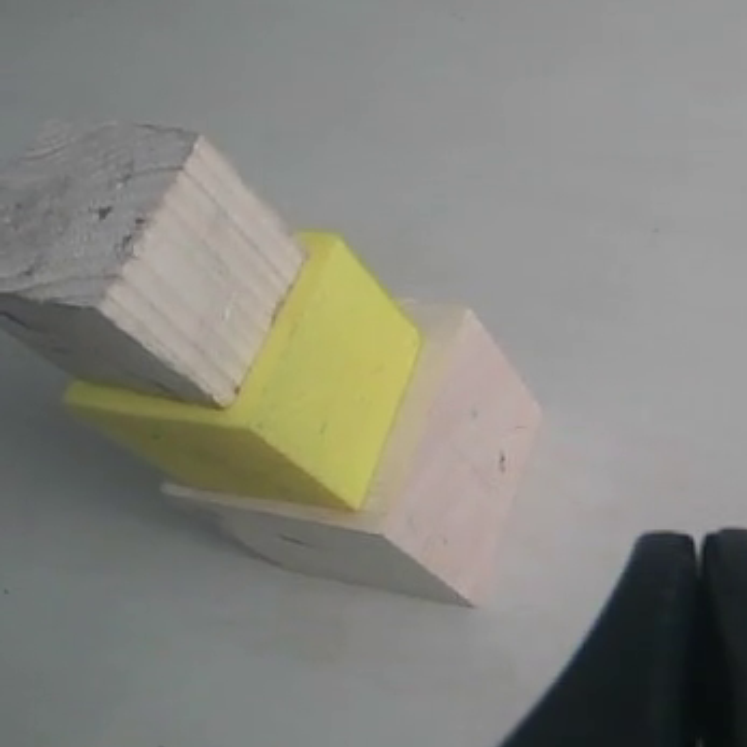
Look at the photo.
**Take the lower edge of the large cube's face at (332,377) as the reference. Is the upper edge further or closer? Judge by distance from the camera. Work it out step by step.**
Normal (right, down, forward): x=0.83, y=0.14, z=-0.54
Result: Closer.

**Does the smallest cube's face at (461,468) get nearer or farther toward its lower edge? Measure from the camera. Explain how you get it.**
Normal (right, down, forward): x=0.84, y=0.15, z=-0.53
Result: Farther.

